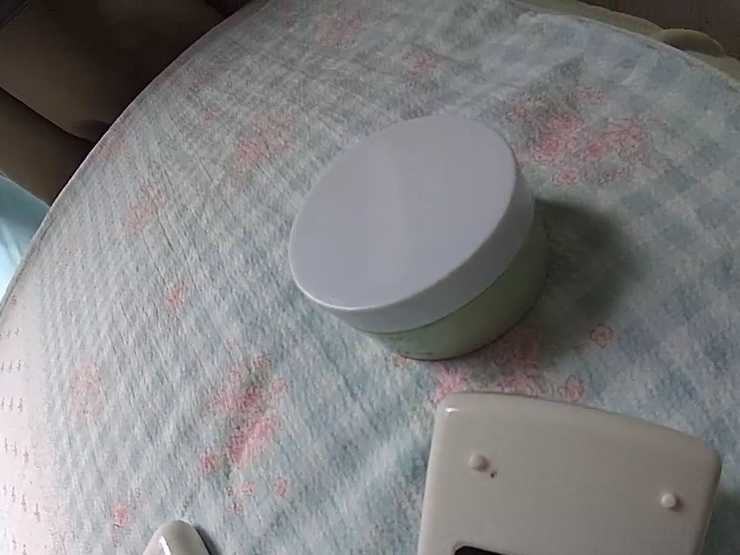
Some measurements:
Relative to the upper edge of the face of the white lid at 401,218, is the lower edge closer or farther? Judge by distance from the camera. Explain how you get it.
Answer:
Normal (right, down, forward): (-0.52, -0.44, -0.74)
Result: Closer
